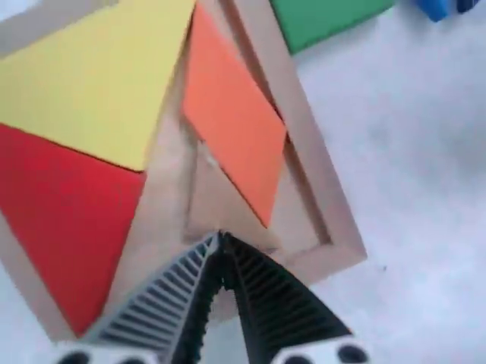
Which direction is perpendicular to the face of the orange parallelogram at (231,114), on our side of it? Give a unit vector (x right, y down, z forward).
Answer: (0.08, 0.27, -0.96)
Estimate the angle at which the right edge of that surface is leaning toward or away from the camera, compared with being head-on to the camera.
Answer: 3° away
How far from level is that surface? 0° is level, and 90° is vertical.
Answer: 1°
